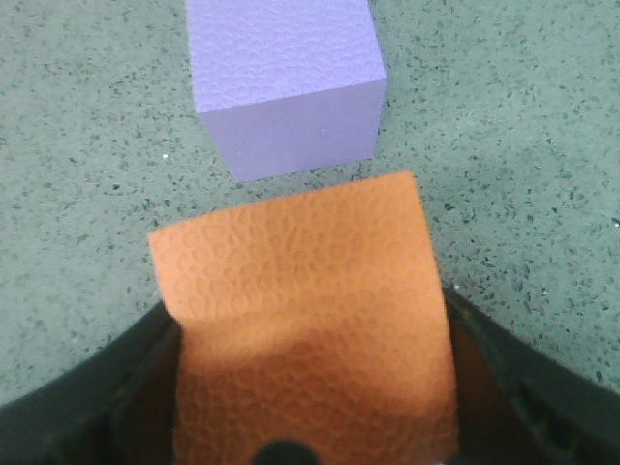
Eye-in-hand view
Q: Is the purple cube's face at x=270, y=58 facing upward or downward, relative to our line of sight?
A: upward
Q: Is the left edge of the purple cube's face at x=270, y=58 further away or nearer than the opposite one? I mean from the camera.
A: further away
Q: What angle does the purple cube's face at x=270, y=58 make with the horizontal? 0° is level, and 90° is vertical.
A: 1 deg
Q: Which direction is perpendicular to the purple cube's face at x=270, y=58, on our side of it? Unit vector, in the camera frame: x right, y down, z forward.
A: (-0.07, -0.29, -0.95)
